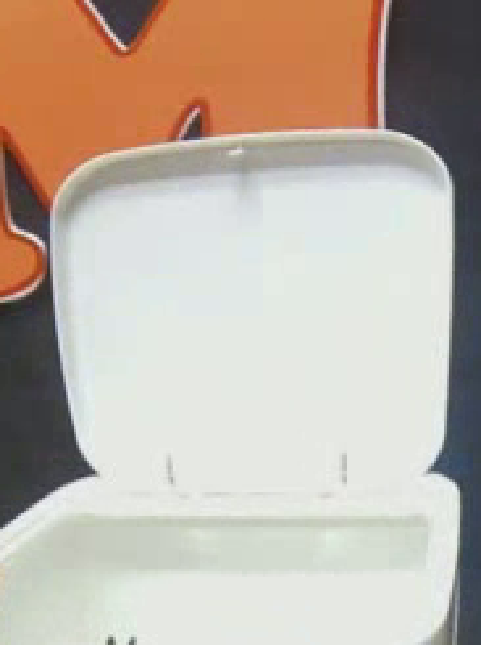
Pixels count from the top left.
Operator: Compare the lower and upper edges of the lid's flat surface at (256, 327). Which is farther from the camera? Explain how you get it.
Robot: Normal (right, down, forward): [-0.28, 0.25, -0.93]
Result: the lower edge
